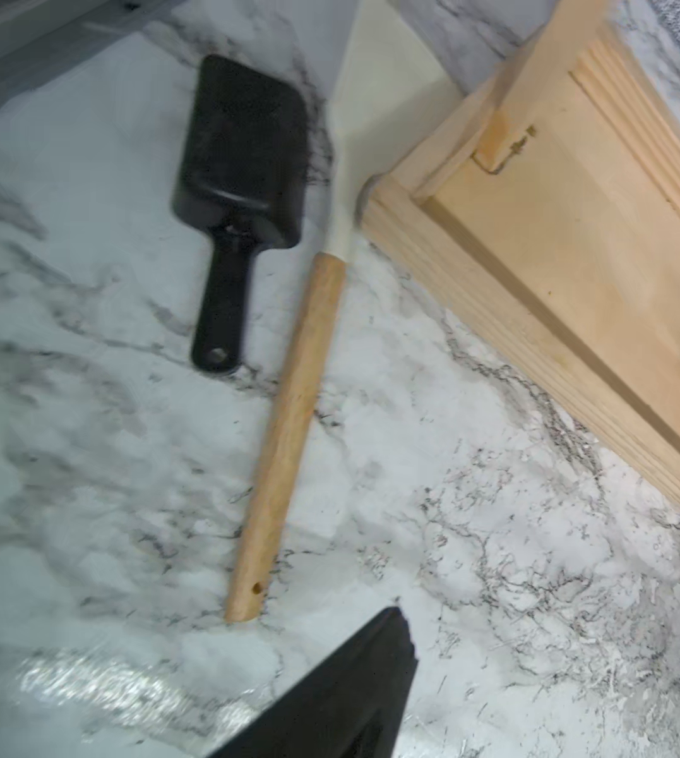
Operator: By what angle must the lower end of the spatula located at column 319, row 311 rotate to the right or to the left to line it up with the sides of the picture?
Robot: turn it 15 degrees right
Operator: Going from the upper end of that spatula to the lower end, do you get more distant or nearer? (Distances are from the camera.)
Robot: nearer
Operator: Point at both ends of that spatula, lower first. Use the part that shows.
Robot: column 237, row 621 and column 400, row 8
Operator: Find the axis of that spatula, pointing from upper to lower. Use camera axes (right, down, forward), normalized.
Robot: (-0.22, 0.97, -0.10)
